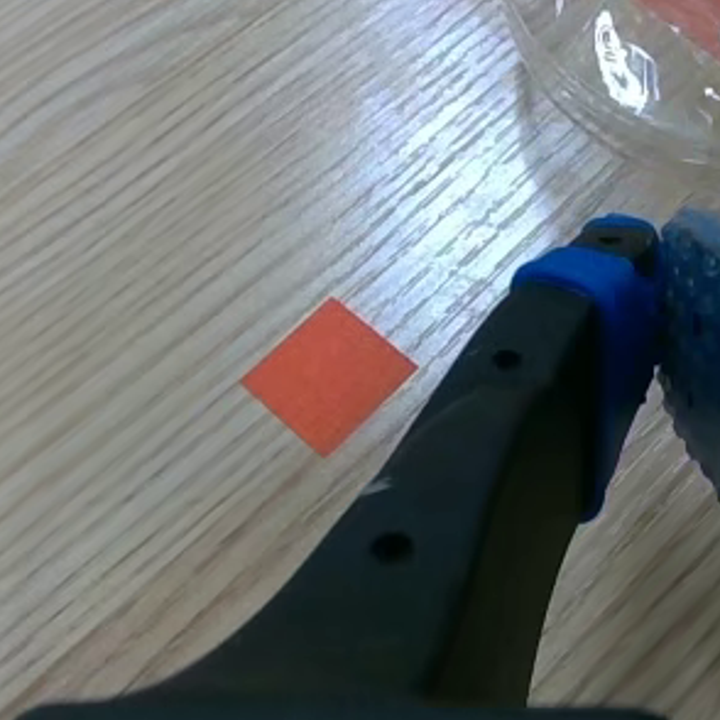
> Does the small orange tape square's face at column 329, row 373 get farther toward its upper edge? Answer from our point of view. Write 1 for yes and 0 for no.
1
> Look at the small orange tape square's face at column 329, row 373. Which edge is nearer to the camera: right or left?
The right edge.
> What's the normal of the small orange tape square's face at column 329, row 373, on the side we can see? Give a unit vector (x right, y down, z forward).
x=-0.21, y=-0.36, z=-0.91
